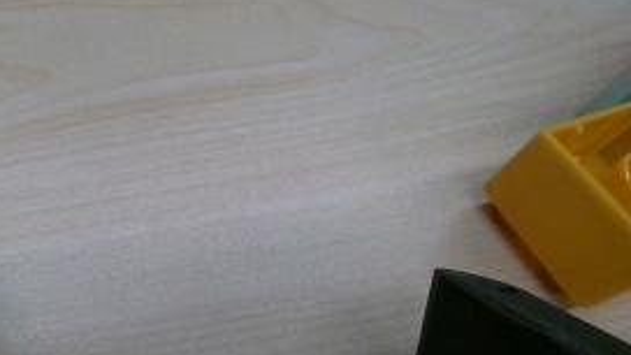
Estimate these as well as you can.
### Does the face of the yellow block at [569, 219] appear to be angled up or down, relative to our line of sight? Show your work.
Normal (right, down, forward): (-0.81, 0.22, -0.54)
Result: Down

